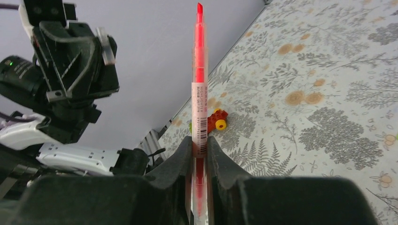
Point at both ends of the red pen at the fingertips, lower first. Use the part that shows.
(198, 224) and (201, 3)
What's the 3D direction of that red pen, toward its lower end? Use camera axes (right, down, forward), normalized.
(-0.01, 0.99, 0.14)
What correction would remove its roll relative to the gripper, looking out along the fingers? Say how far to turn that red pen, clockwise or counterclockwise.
turn it CCW by 1 deg
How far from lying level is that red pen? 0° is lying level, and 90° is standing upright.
37 deg
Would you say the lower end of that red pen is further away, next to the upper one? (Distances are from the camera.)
yes
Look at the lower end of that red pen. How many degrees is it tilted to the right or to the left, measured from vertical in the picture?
left by 1 deg
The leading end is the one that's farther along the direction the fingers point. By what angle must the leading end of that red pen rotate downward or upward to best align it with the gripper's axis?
turn it down by 48 deg
